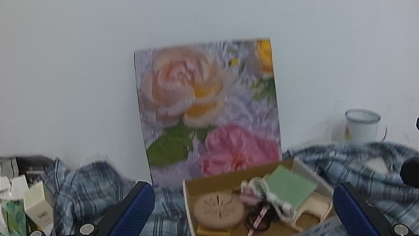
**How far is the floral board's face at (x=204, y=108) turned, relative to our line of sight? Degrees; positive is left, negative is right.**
-4

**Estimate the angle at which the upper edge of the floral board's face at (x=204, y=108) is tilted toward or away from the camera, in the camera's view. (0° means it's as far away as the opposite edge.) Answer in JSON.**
{"direction": "toward", "degrees": 1}

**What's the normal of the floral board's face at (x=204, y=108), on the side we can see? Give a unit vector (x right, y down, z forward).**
[0.09, 0.06, -0.99]

